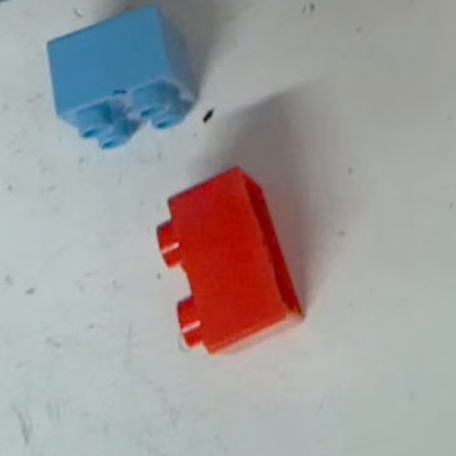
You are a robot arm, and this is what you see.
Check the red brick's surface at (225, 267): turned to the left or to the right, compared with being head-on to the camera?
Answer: Left.
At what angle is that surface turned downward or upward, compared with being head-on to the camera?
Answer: Up by 3°.
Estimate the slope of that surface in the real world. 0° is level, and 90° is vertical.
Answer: 0°.
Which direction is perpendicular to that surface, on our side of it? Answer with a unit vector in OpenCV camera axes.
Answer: [-0.21, -0.08, -0.98]
